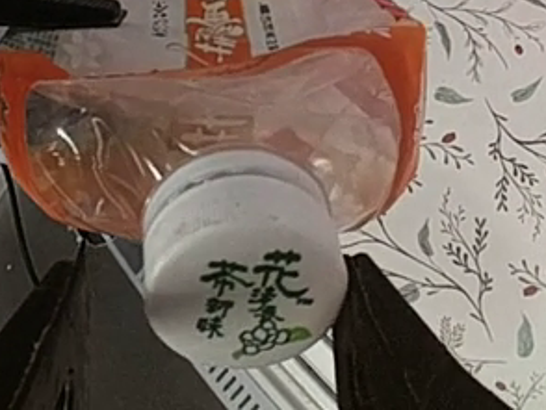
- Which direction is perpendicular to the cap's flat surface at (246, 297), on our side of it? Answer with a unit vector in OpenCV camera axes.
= (0.13, 0.52, -0.85)
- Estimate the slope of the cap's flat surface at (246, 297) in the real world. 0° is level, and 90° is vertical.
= 56°
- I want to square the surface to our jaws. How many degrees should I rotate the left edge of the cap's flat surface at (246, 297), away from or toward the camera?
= turn it 2° away from the camera
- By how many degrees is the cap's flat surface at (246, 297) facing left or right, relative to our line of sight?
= 7° right
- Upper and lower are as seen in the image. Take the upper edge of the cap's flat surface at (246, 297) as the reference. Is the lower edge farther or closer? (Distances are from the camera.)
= farther
